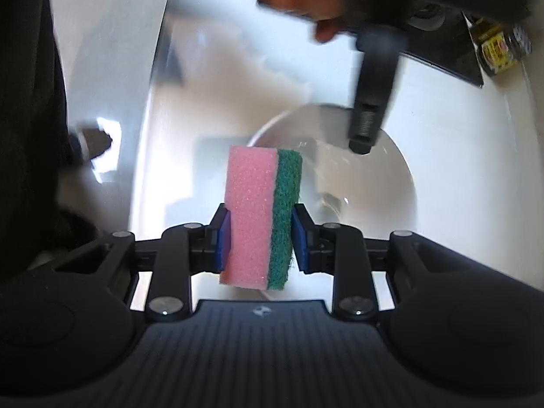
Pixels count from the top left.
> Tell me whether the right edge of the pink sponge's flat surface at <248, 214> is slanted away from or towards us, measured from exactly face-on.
Towards.
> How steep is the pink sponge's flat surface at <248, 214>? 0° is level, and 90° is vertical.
24 deg.
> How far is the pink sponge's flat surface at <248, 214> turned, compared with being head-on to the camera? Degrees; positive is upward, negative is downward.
0
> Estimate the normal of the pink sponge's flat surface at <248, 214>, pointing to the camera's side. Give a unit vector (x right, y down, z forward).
(-0.08, -0.03, -1.00)
